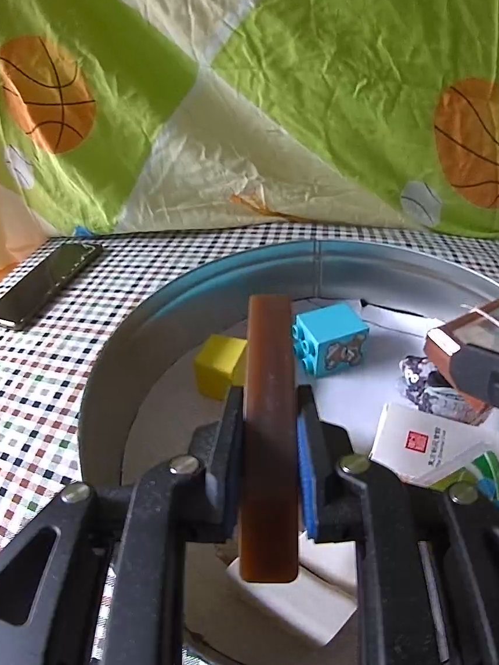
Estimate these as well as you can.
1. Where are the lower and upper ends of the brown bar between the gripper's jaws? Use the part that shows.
<269, 583> and <272, 295>
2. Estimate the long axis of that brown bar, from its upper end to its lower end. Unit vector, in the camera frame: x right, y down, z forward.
[-0.04, 0.81, -0.58]
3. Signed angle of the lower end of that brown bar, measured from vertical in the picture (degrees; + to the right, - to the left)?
0
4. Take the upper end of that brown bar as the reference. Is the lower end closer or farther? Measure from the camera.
Closer.
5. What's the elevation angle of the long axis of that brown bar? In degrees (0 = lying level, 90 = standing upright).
14°.
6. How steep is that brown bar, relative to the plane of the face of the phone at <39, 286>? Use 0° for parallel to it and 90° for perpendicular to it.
12°.
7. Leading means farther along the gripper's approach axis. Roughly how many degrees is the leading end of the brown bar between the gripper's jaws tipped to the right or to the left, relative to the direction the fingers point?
1° right.
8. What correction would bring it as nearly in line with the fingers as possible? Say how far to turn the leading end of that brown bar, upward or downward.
Turn it 35° down.
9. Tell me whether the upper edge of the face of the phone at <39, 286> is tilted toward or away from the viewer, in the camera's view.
Away.
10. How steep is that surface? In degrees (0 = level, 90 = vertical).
1°.
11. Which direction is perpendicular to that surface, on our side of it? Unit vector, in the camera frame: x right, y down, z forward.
[-0.07, -0.74, -0.67]
